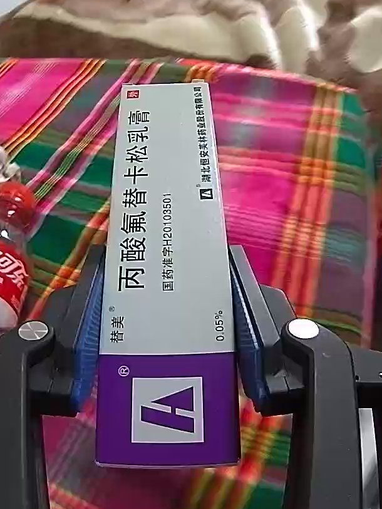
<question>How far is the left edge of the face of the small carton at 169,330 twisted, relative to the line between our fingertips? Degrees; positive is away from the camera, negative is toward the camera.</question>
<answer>5</answer>
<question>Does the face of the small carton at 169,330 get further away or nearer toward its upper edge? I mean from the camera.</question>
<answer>further away</answer>
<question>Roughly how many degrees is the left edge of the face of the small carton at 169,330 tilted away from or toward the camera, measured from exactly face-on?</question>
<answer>3° away from the camera</answer>
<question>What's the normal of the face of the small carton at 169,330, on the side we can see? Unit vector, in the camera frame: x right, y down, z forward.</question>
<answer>(-0.01, -0.45, -0.89)</answer>
